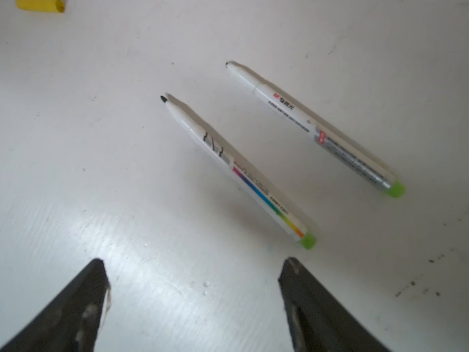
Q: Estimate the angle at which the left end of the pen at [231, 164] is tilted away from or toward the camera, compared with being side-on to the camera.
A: 3° away from the camera.
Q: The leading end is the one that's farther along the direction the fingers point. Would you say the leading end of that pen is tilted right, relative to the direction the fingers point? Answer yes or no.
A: No.
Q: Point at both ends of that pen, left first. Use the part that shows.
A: [160, 96] and [314, 245]
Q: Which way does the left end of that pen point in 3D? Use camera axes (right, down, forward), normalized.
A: (-0.73, -0.68, 0.00)
